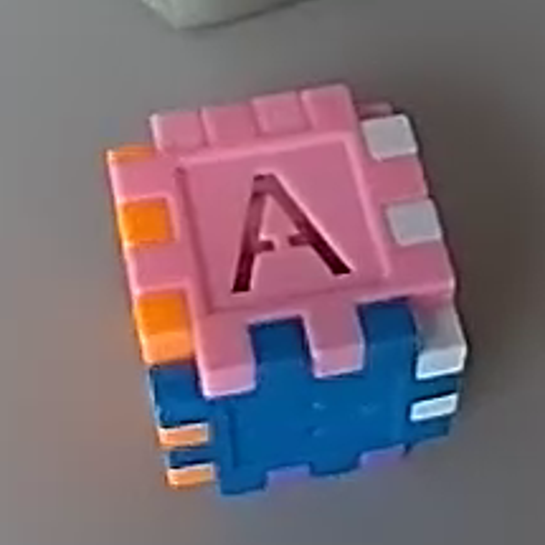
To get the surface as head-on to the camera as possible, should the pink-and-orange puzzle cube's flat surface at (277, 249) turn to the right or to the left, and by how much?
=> 0°.
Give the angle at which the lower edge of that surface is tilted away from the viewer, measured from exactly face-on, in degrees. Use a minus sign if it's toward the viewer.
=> -31
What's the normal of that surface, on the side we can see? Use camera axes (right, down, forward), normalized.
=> (0.00, -0.50, -0.87)
